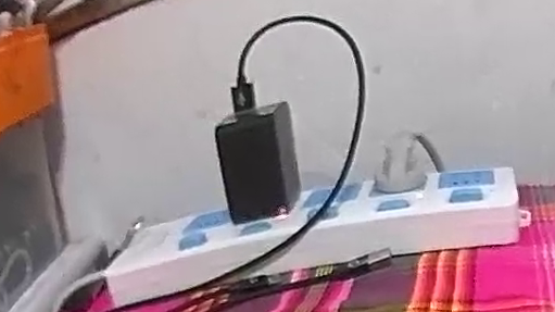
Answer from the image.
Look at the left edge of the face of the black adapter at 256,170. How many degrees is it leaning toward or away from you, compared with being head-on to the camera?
11 degrees away

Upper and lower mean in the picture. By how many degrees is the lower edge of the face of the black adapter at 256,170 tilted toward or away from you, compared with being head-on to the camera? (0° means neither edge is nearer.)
17 degrees away

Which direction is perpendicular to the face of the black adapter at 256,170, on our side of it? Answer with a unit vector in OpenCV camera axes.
(-0.15, 0.27, -0.95)

